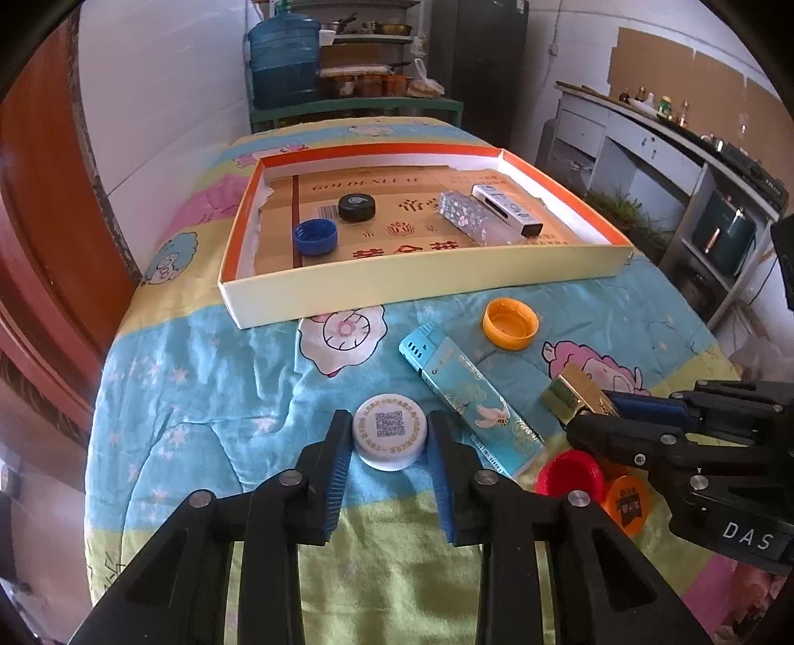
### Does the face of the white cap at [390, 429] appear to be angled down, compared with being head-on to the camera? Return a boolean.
false

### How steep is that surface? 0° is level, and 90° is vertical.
1 deg

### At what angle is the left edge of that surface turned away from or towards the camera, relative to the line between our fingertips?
towards by 1 deg

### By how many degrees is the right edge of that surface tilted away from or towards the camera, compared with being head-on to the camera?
away by 1 deg

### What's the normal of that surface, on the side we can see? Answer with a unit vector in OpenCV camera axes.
[0.04, -0.68, -0.73]

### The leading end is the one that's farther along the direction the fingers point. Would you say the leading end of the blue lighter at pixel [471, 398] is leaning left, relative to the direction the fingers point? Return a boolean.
true

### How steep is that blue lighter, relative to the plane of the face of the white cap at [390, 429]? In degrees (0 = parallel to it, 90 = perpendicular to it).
0 deg

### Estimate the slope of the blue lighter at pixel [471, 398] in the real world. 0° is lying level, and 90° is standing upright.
1 deg

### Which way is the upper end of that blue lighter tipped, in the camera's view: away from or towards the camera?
away

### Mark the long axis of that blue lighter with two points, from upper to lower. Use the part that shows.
[411, 331] and [529, 465]

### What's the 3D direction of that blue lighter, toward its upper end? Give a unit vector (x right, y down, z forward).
[-0.55, -0.62, 0.55]

